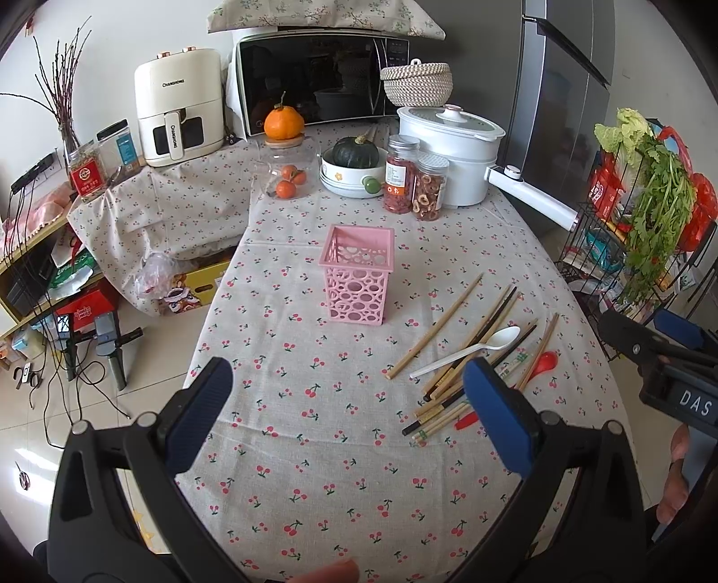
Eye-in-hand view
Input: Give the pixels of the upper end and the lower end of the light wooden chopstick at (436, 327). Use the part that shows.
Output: (482, 273) and (387, 378)
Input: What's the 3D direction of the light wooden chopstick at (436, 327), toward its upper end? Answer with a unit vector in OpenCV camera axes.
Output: [0.69, -0.51, 0.51]
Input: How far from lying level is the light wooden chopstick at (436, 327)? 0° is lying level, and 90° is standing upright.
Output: 1 degree
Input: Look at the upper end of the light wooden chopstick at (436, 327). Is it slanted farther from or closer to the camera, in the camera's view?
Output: Farther
